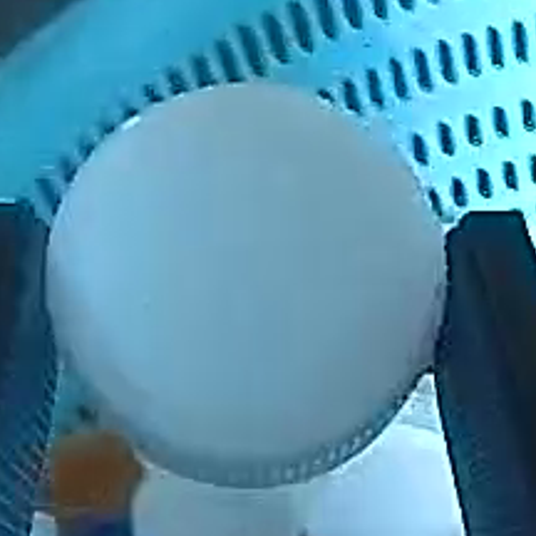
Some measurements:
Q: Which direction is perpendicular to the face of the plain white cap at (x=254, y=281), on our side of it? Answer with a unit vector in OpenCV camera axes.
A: [-0.02, -0.40, -0.92]
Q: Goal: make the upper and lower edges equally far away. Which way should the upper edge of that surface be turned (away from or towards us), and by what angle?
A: turn it 23° towards us
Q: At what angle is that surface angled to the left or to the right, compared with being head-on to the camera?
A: 2° left
